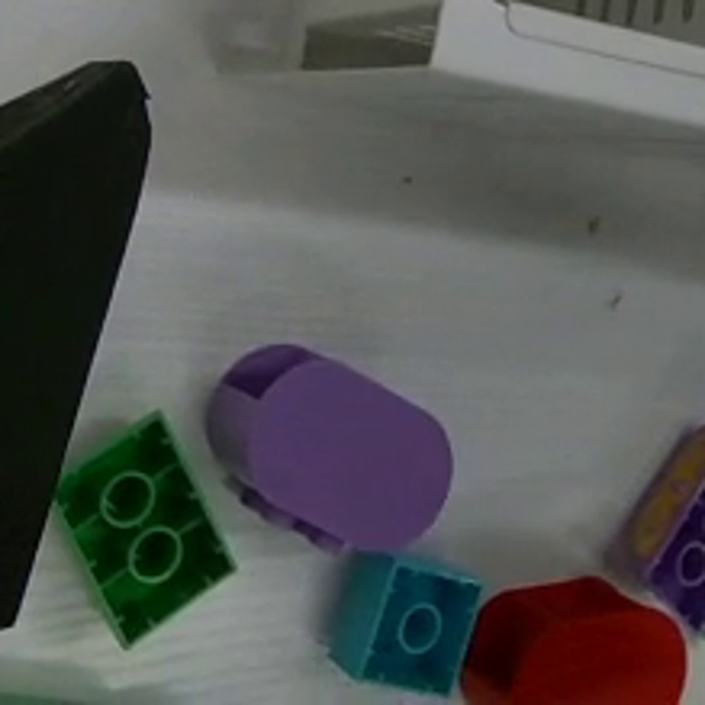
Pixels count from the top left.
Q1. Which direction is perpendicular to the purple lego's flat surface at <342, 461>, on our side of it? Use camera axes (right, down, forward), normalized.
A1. (0.39, 0.17, -0.90)

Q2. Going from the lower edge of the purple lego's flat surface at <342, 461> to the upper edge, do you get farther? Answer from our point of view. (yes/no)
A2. No.

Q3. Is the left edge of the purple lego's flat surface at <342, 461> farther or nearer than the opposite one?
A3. Nearer.

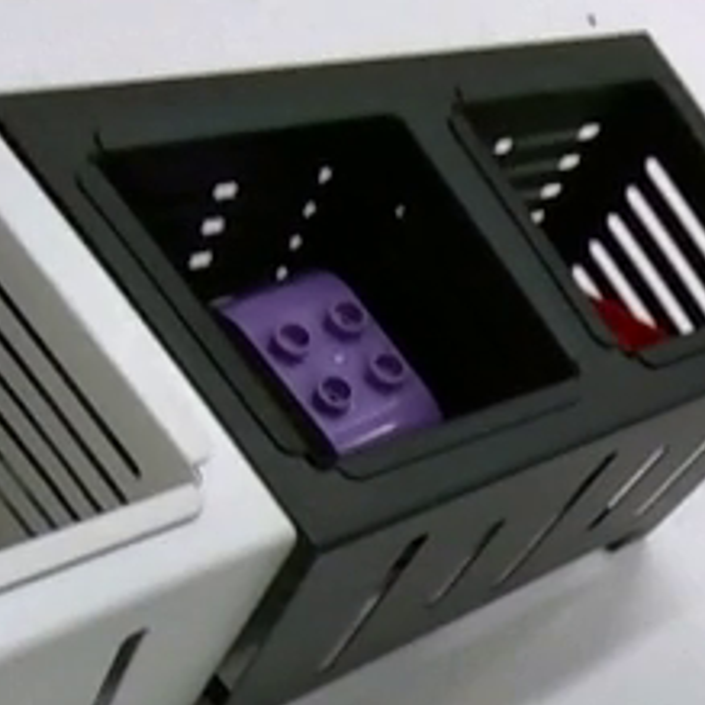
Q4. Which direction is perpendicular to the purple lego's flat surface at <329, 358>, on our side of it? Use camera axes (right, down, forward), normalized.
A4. (0.23, -0.54, -0.81)

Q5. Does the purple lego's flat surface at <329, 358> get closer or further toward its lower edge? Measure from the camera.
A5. Closer.

